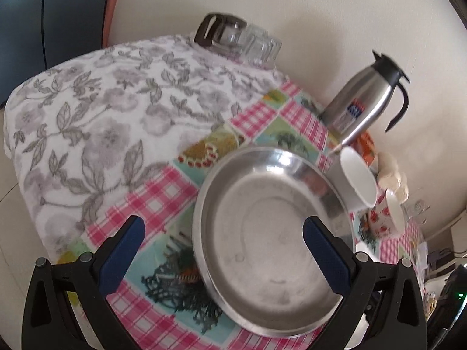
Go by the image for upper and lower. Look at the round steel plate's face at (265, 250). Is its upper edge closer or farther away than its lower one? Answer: Farther away.
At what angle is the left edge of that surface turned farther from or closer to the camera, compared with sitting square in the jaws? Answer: Closer to the camera by 20 degrees.
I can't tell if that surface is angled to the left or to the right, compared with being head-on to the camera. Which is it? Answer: To the right.
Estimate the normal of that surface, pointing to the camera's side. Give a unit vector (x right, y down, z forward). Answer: x=0.40, y=-0.50, z=-0.76
